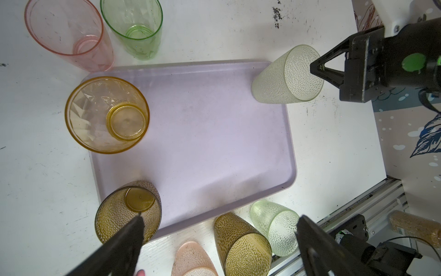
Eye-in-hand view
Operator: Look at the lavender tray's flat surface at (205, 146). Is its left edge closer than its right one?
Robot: yes
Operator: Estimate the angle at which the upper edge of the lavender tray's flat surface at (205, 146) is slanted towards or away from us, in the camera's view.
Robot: towards by 2 degrees
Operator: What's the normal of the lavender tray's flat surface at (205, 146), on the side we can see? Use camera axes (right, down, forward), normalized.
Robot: (0.32, -0.01, -0.95)
